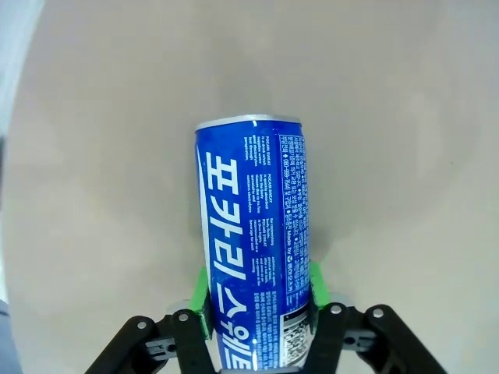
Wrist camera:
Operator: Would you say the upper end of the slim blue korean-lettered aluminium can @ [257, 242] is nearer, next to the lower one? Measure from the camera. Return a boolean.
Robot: true
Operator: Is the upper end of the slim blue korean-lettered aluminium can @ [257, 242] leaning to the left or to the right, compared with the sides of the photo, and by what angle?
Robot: left by 1°
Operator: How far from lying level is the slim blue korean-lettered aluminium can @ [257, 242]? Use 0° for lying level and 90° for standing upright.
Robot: 1°
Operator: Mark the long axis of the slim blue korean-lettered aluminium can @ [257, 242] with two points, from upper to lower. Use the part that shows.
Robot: [254, 114] and [260, 369]
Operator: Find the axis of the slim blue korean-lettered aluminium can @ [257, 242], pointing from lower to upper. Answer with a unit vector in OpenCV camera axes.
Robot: (-0.03, -1.00, -0.09)
